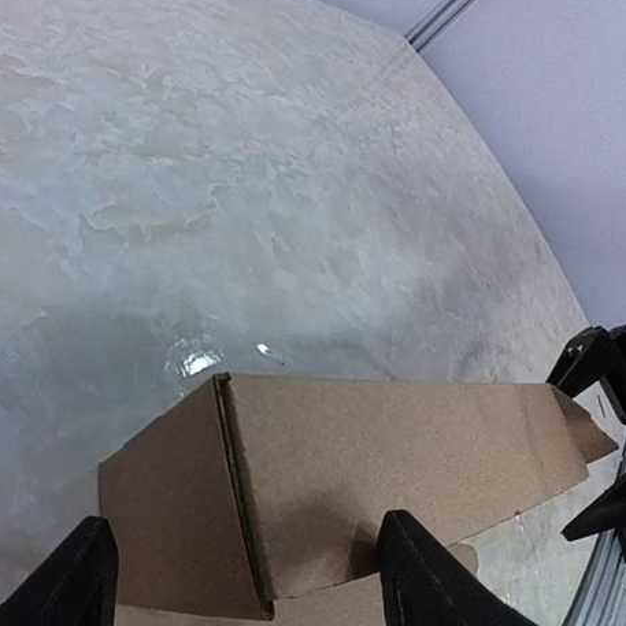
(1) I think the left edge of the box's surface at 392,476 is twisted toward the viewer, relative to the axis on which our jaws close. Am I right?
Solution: yes
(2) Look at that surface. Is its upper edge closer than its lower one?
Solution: no
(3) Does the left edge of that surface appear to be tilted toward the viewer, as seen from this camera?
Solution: yes
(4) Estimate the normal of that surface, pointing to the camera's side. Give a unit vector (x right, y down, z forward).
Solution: x=0.60, y=-0.52, z=-0.61
